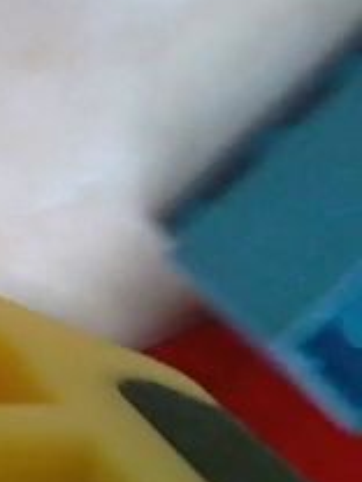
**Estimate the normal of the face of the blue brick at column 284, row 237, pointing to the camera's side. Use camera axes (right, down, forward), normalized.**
(-0.30, -0.41, -0.86)

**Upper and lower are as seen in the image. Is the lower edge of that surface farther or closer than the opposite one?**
closer

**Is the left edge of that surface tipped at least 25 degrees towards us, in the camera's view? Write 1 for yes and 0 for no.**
0

